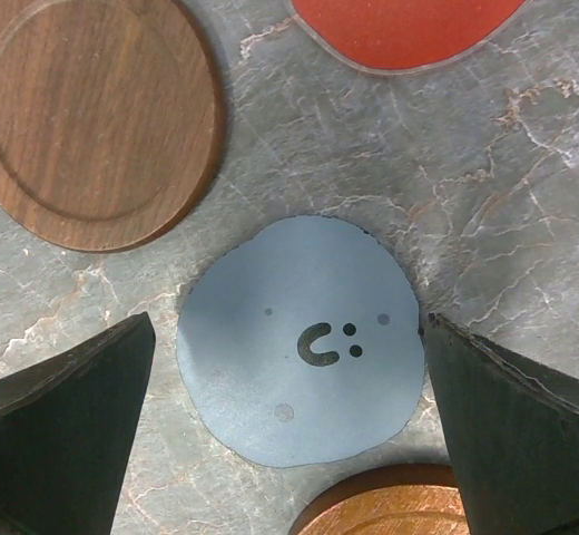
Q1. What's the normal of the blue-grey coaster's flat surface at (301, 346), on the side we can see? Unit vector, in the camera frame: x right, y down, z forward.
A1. x=-0.16, y=0.20, z=-0.97

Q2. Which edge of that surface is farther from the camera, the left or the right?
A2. the left edge

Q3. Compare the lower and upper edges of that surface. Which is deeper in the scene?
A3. the lower edge

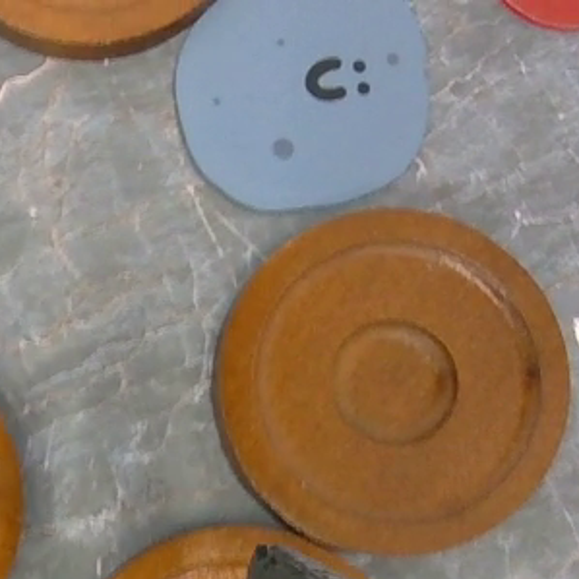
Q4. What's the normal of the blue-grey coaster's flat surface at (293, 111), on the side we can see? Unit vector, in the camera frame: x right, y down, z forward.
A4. x=0.28, y=-0.27, z=-0.92

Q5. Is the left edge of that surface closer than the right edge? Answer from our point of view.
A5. yes

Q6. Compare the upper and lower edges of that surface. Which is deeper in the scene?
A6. the upper edge

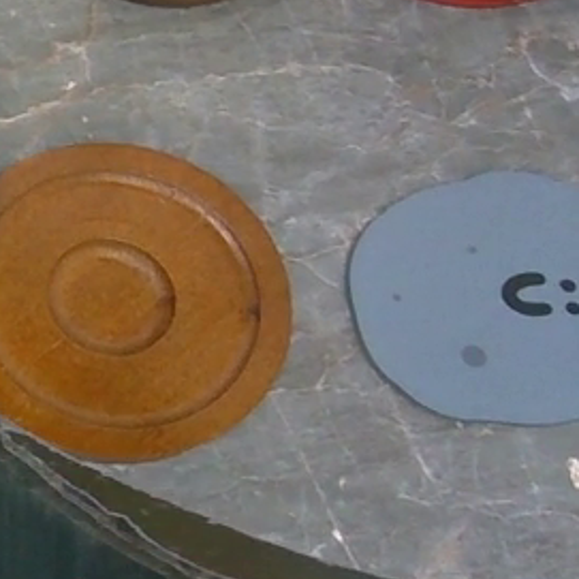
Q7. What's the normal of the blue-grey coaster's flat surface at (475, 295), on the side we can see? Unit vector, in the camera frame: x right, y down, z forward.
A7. x=0.39, y=-0.32, z=-0.87

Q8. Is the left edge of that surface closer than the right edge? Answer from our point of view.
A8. yes

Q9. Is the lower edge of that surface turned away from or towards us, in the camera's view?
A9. towards us

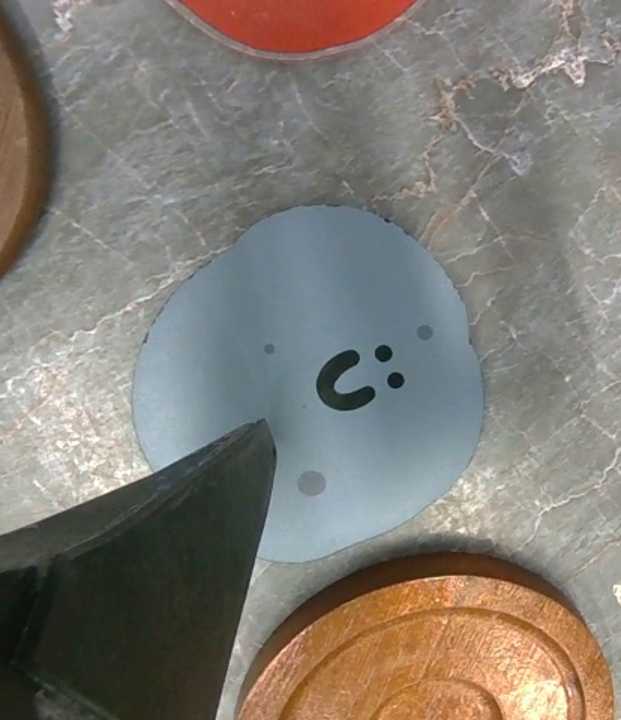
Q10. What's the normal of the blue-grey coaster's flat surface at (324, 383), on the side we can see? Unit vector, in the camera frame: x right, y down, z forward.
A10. x=0.00, y=0.25, z=-0.97

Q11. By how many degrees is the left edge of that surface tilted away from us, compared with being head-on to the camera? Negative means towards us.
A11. -1

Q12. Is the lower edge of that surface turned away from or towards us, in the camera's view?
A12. away from us

